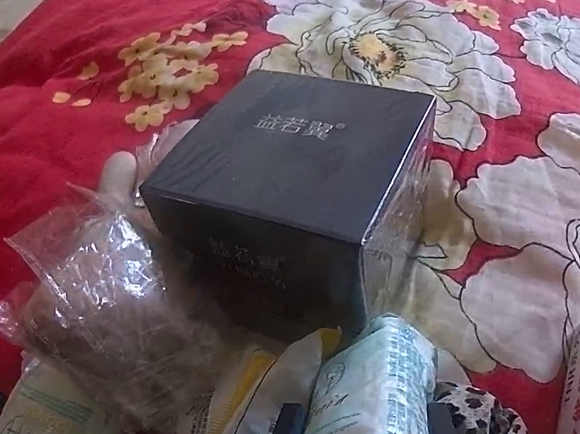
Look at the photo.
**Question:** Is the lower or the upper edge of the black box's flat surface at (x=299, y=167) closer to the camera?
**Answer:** Lower.

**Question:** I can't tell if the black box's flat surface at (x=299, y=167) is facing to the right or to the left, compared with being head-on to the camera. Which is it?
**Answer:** Left.

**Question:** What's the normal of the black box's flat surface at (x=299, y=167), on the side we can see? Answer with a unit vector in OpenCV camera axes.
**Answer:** (-0.16, -0.67, -0.72)

